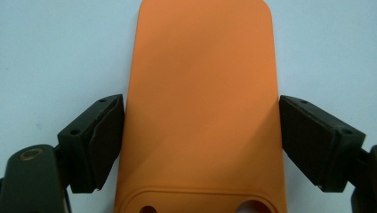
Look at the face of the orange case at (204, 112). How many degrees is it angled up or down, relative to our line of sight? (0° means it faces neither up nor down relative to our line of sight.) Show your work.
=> Normal (right, down, forward): [0.03, -0.23, -0.97]
Result: up by 12 deg
